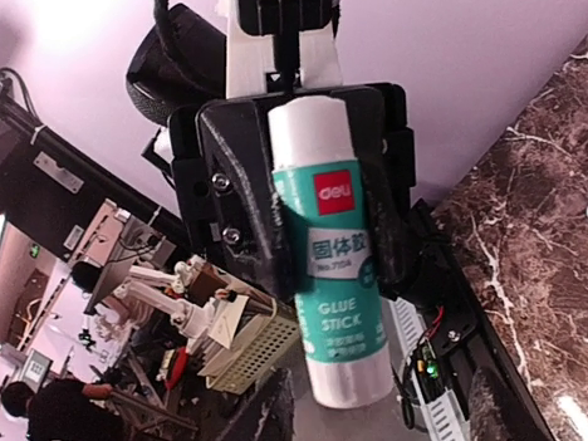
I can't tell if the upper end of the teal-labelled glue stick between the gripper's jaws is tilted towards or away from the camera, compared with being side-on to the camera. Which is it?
towards the camera
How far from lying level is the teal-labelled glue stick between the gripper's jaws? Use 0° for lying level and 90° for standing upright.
39°
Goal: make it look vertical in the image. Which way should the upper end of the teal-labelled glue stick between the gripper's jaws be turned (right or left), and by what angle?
turn it 8° right
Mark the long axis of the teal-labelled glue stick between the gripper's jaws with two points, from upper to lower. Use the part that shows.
(310,96) and (356,407)
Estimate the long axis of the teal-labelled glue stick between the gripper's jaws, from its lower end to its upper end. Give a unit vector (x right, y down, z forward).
[-0.14, -0.99, -0.08]
